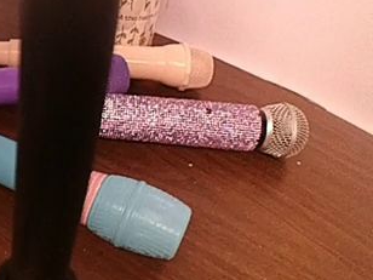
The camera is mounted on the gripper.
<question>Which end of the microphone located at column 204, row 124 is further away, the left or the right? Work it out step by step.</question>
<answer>Ends: right column 308, row 135; left column 101, row 114
Axis, left to right (right, down, forward): x=0.95, y=0.09, z=0.29
Result: Right</answer>
